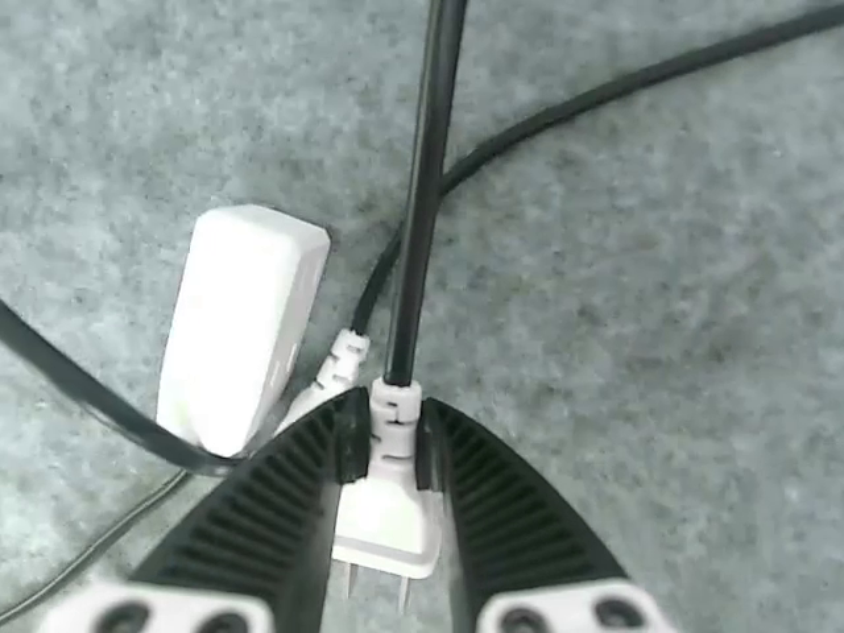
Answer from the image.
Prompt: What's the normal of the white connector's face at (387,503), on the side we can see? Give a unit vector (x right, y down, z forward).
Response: (-0.05, 0.30, -0.95)

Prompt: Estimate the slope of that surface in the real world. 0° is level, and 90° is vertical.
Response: 7°.

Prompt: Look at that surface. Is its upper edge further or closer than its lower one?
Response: Closer.

